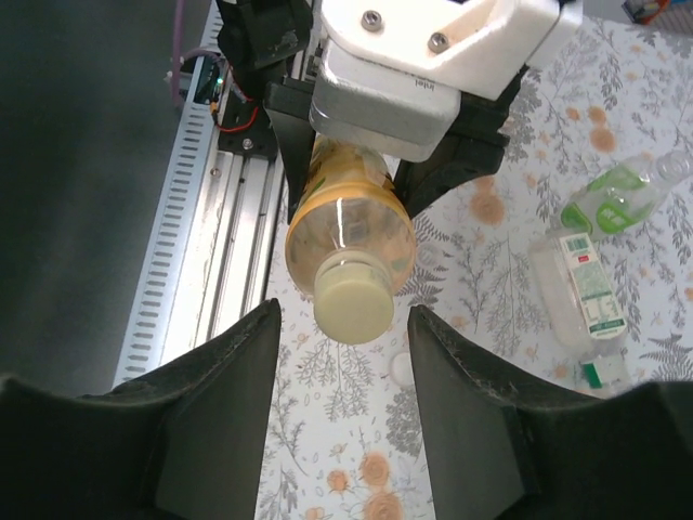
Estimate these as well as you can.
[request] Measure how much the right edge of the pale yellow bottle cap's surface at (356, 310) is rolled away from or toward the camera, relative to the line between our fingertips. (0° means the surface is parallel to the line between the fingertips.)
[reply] 2° away
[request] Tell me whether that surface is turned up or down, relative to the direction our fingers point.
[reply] up
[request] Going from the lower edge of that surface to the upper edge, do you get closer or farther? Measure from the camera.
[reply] closer
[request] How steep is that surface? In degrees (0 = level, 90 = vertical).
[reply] 42°
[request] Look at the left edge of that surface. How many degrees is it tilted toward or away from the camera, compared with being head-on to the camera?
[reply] 3° toward
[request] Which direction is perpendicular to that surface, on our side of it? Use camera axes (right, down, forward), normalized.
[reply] (0.03, 0.42, -0.91)
